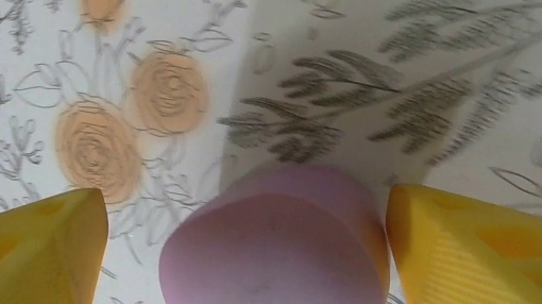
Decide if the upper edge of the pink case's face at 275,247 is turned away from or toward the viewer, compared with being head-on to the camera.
Toward.
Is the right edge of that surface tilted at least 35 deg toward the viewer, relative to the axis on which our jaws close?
Nope.
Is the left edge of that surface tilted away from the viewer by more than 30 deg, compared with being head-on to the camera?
Nope.
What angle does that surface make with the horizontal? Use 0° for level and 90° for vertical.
8 deg.
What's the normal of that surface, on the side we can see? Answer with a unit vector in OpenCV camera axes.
x=-0.30, y=0.25, z=-0.92
